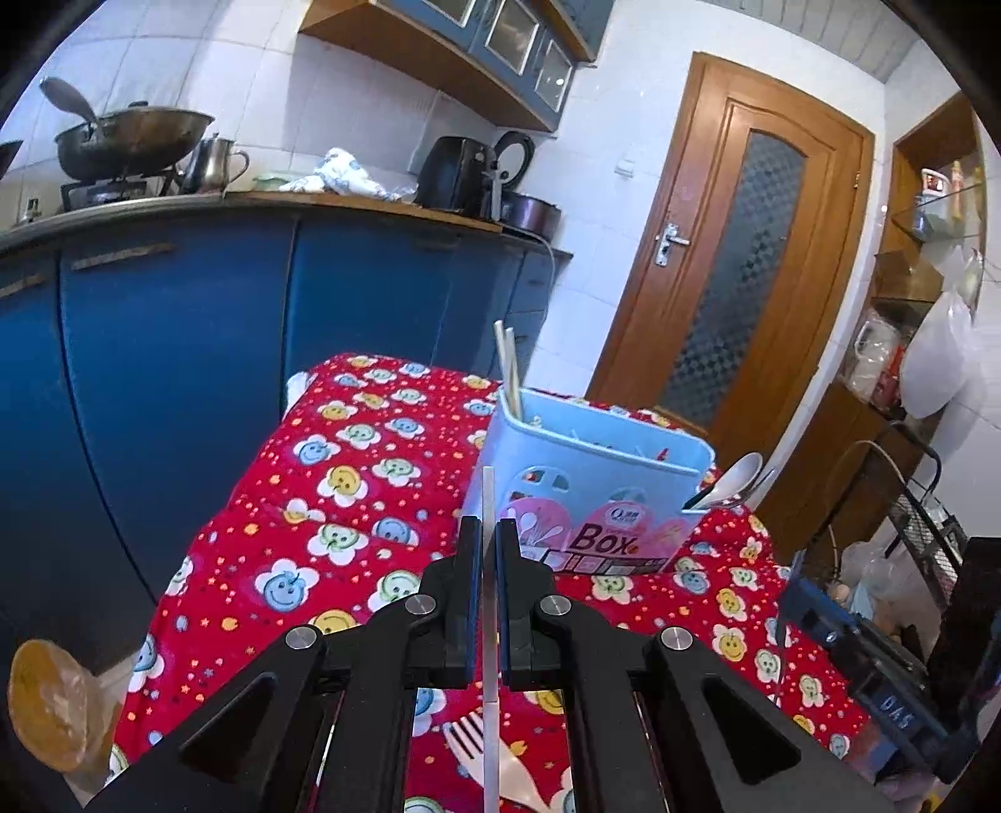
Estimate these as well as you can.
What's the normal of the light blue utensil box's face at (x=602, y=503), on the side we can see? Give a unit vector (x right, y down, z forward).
(0.10, 0.41, -0.91)
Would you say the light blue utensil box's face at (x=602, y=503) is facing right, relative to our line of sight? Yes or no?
yes
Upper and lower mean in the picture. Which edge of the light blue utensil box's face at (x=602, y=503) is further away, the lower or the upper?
lower
